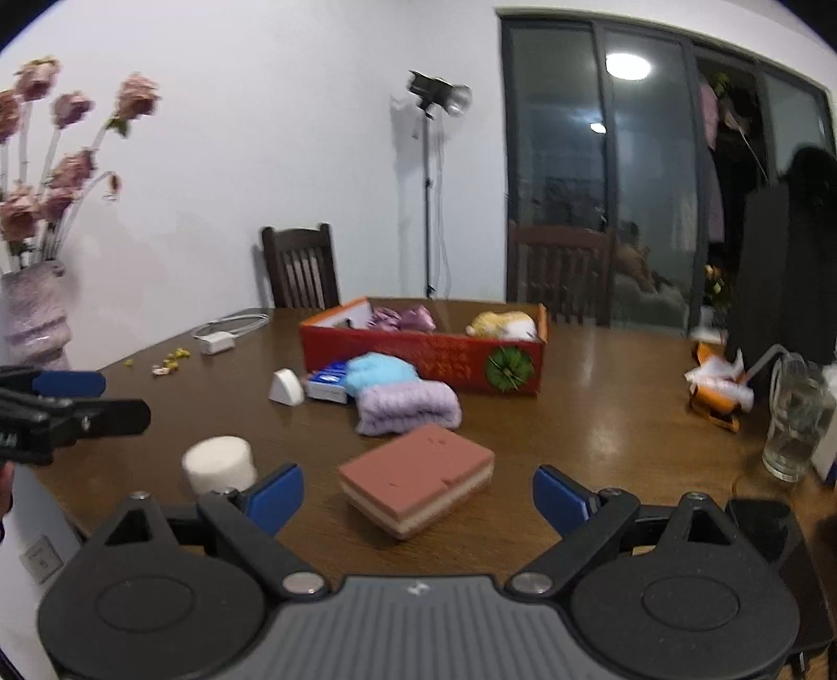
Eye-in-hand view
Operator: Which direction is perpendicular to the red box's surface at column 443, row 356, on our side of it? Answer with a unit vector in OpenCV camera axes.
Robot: (-0.31, 0.27, -0.91)
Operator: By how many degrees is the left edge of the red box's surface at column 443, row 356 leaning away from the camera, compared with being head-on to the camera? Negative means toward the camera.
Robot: 15
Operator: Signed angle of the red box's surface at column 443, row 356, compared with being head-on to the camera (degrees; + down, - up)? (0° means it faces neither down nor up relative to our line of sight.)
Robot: 19
